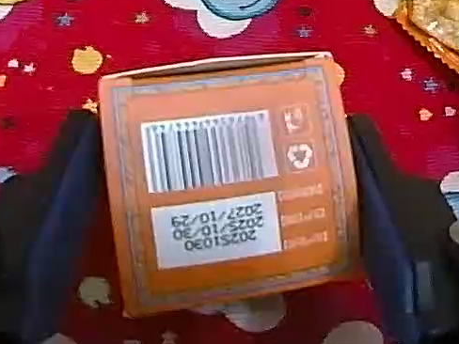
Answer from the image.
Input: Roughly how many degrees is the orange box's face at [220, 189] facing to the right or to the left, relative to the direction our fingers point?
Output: right by 7 degrees
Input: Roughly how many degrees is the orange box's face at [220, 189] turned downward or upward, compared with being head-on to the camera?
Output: down by 1 degree
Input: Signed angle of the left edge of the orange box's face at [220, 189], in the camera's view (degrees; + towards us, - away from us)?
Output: 6
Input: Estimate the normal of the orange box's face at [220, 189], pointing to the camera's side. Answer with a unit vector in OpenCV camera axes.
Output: [0.12, 0.00, -0.99]
